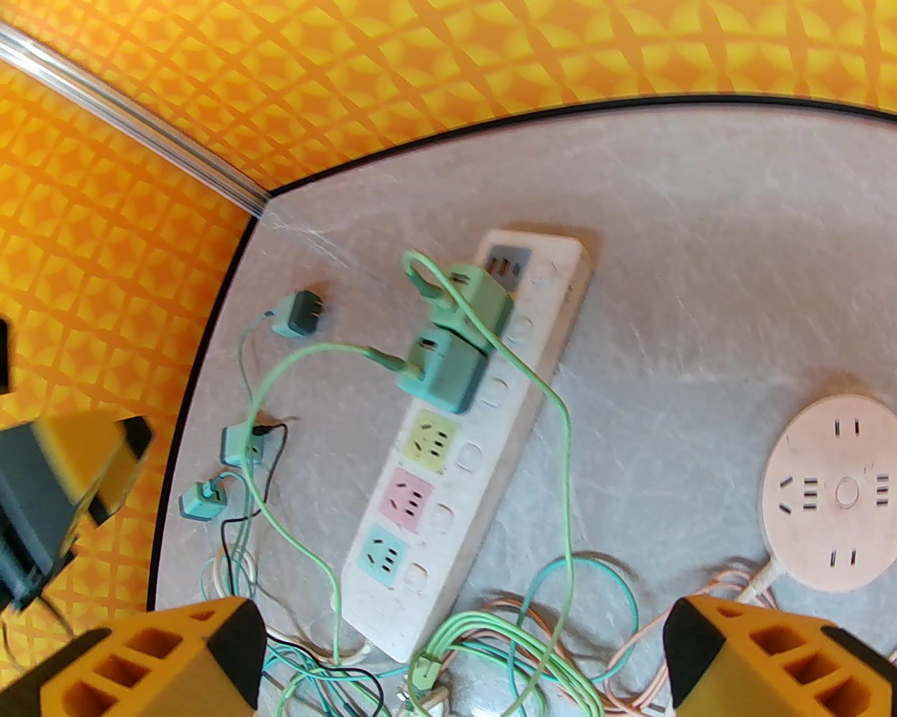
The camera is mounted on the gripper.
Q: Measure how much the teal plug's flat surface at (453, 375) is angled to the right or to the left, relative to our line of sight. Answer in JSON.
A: {"direction": "right", "degrees": 47}
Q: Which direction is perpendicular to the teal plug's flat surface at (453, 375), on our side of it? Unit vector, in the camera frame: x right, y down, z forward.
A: [0.71, 0.22, -0.67]
